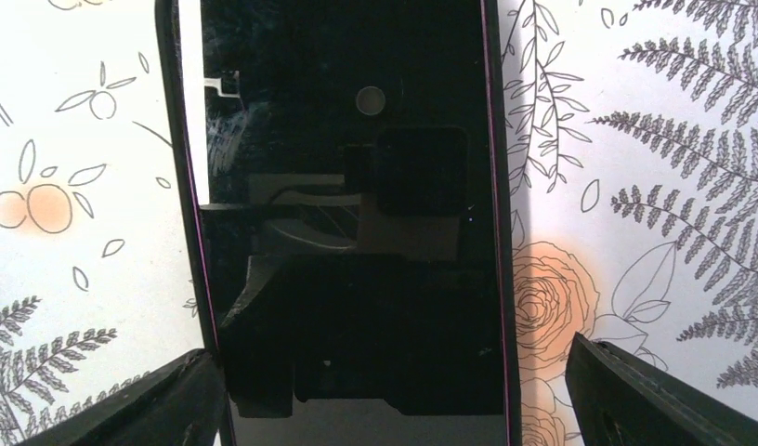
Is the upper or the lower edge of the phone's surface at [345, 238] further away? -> Lower
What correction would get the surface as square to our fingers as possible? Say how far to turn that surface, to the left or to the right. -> Turn it left by 5 degrees
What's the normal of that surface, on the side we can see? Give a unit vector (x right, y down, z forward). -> (0.00, 0.11, -0.99)
